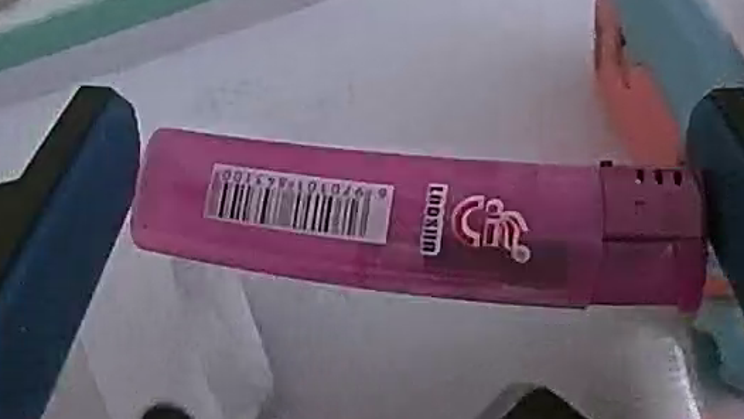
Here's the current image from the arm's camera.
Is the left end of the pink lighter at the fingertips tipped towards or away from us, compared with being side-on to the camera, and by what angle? away by 11 deg
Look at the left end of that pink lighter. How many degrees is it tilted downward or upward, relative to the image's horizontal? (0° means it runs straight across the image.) up by 5 deg
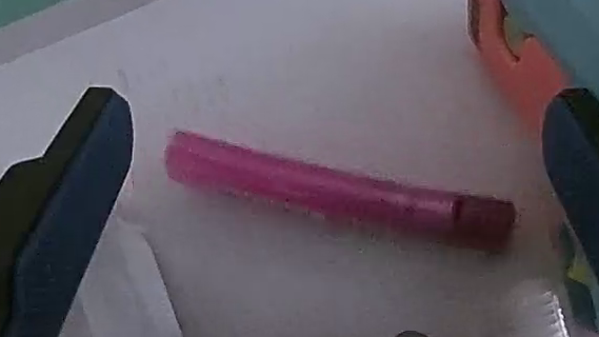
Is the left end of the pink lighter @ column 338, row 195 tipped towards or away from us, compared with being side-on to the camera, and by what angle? away by 2 deg
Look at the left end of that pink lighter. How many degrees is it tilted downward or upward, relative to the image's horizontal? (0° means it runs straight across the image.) up by 13 deg
